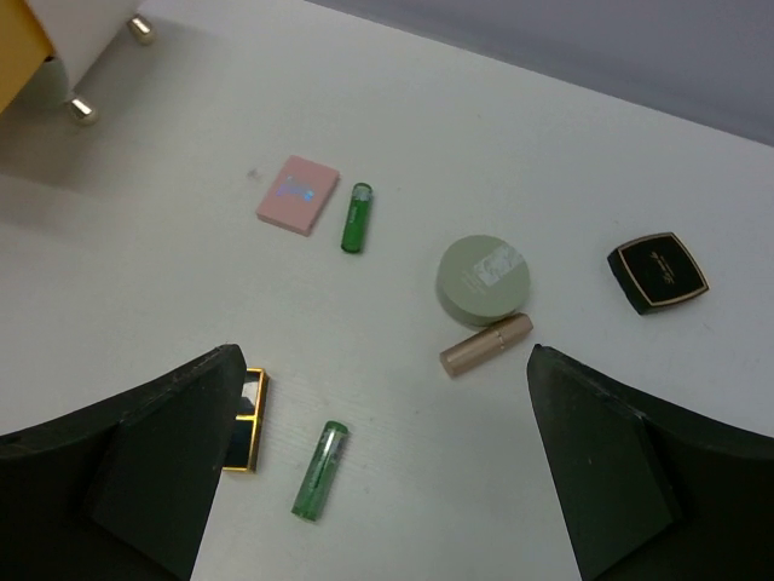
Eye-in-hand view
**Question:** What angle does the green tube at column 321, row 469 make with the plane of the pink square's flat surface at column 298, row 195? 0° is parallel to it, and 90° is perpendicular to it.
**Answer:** 2°

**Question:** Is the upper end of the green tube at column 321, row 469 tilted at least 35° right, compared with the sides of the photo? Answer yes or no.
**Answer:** no

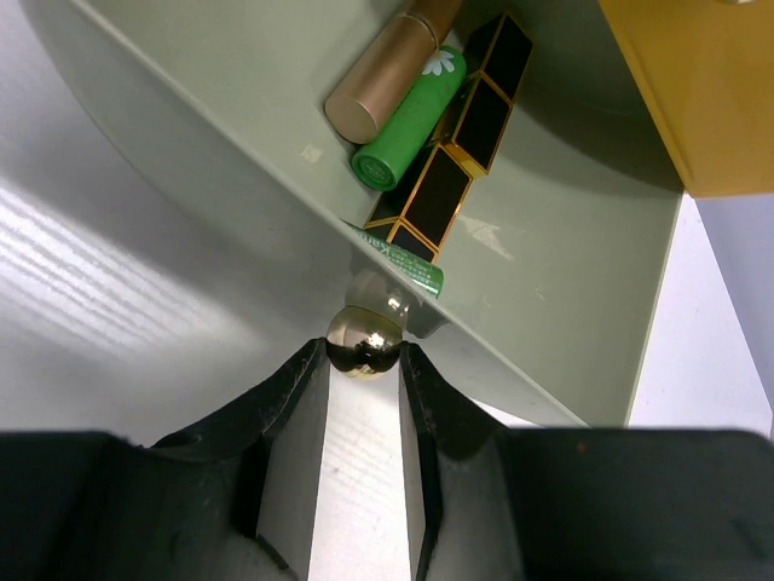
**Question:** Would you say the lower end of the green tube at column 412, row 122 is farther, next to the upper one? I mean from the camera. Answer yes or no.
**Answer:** no

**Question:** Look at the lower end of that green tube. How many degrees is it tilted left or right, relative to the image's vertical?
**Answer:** left by 34°

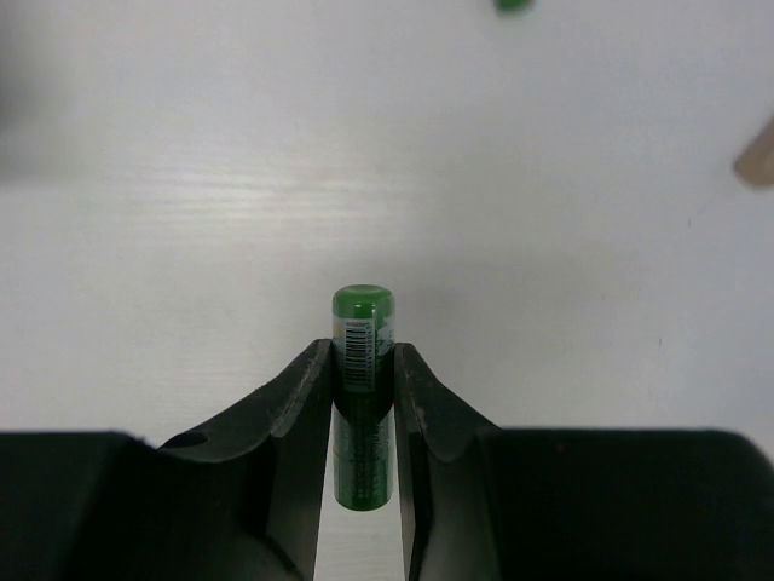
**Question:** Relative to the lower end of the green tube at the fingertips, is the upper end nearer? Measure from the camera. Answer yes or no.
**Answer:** yes

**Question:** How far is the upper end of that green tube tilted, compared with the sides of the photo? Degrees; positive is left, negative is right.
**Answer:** 0

